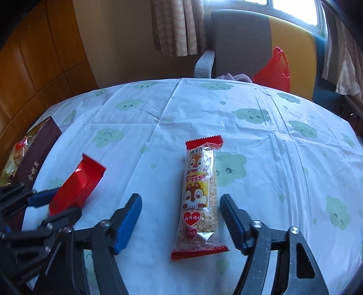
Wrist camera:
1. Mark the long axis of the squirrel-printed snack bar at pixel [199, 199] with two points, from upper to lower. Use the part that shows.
[199, 134] and [196, 262]
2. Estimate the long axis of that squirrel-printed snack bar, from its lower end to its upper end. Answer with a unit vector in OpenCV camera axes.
(0.08, -0.75, 0.66)
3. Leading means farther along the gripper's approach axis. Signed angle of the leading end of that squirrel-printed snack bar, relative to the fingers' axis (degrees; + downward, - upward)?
-38
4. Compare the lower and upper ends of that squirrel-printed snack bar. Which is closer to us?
the lower end
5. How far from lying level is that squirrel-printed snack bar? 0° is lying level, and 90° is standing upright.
1°
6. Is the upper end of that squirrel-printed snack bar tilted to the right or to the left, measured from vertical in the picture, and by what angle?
to the right by 2°
